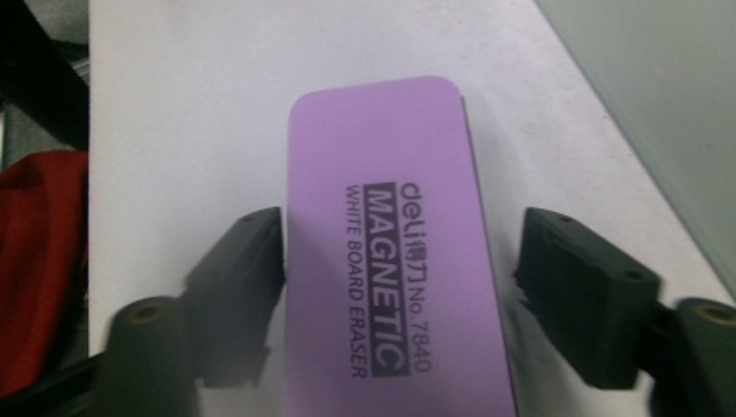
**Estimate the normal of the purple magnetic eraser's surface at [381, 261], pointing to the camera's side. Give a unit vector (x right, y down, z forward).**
[-0.16, -0.36, -0.92]

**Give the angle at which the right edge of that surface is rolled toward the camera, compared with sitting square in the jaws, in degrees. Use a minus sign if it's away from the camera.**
10

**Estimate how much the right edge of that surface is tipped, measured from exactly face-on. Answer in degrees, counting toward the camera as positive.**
7

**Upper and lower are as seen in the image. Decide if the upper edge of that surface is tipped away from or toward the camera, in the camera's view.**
Away

